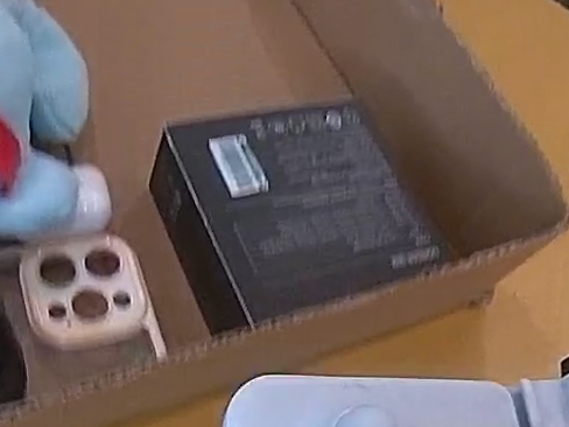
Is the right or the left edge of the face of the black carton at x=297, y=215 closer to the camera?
Left.
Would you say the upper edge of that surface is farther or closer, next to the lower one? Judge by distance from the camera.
Farther.
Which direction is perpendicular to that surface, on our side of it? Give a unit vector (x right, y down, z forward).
(0.26, -0.57, -0.77)
